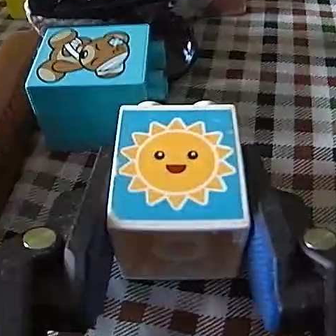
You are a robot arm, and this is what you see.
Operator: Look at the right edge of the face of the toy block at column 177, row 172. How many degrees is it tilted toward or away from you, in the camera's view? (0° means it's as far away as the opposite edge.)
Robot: toward me by 2 deg
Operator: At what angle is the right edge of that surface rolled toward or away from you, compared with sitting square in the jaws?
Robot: toward me by 2 deg
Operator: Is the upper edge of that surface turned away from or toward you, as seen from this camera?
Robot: away from me
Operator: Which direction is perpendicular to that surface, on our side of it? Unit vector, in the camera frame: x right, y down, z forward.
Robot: x=-0.04, y=-0.57, z=-0.82
